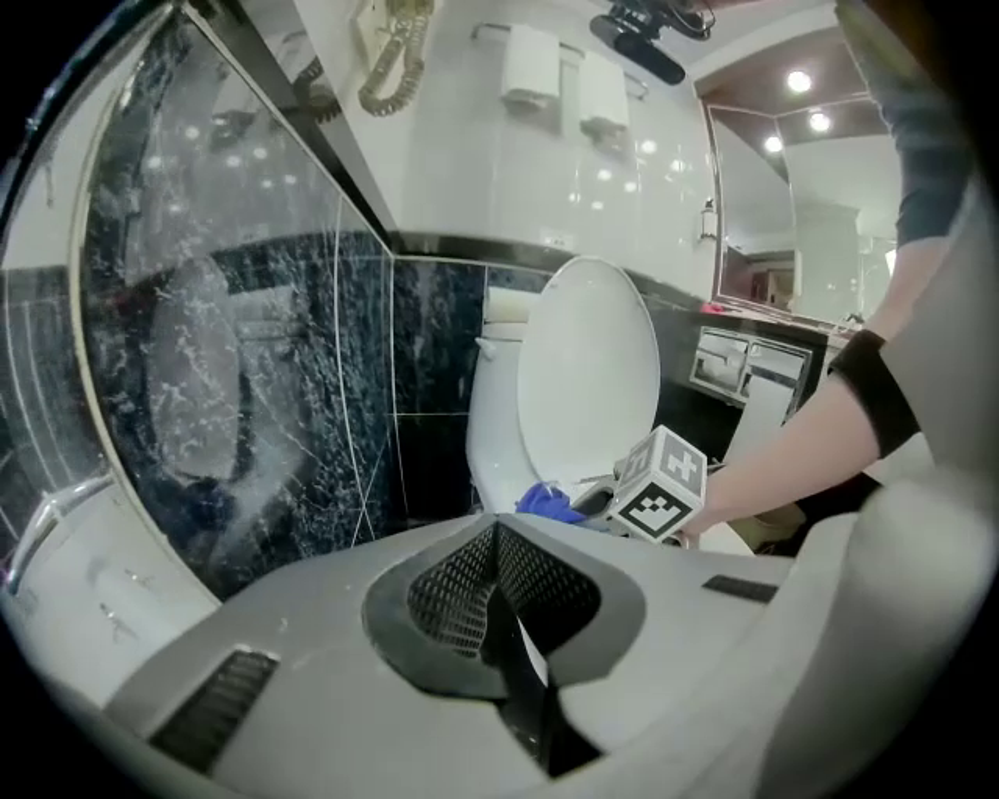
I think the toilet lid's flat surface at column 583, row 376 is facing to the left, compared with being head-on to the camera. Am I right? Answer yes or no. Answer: no
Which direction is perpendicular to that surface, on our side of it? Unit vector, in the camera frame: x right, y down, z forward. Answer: [0.26, 0.11, -0.96]
